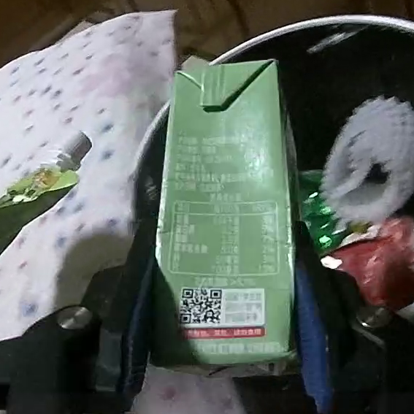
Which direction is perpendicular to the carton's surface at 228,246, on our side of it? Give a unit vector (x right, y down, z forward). (-0.14, -0.39, -0.91)
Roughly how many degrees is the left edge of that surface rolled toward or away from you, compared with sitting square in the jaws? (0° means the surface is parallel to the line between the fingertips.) away by 7°
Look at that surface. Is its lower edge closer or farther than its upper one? closer
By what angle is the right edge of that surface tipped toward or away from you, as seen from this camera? toward by 6°
